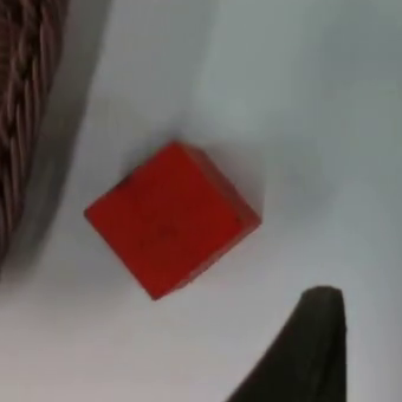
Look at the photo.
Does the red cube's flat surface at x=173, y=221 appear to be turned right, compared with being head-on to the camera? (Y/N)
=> N
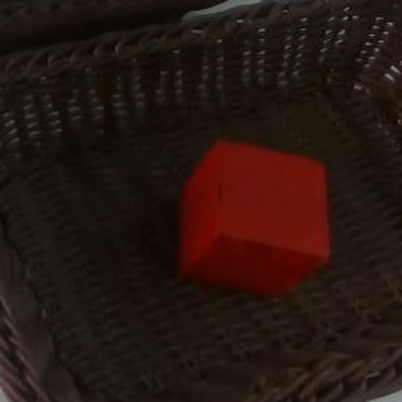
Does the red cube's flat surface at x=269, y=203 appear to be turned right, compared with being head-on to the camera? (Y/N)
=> Y
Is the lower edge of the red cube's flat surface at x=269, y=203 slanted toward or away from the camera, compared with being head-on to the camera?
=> Toward.
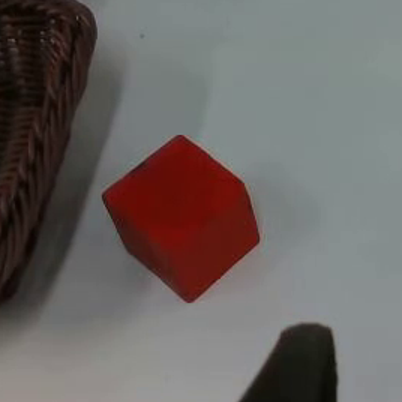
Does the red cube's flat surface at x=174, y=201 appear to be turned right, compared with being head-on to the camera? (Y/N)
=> N
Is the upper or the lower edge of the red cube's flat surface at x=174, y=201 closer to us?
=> Lower.
